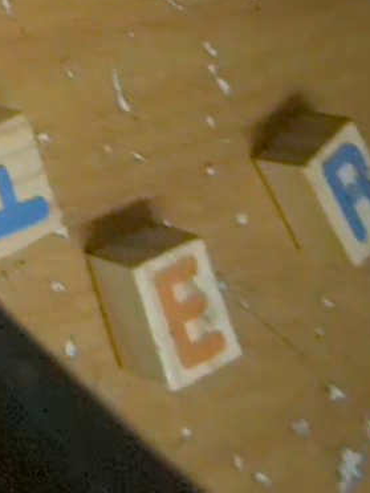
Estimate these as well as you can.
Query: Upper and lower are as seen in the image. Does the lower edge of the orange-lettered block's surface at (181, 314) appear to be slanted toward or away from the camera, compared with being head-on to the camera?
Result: away from the camera
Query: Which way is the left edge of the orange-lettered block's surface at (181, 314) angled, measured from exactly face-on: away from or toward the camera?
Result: toward the camera
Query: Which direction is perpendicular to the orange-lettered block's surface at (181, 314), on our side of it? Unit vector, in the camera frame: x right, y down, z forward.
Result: [0.80, 0.12, -0.59]
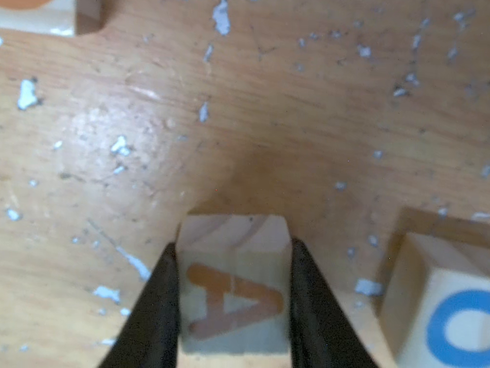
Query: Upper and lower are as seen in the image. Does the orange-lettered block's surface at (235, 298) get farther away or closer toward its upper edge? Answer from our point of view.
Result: closer
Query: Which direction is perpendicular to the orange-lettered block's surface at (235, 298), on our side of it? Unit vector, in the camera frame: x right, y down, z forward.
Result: [0.06, 0.35, -0.93]
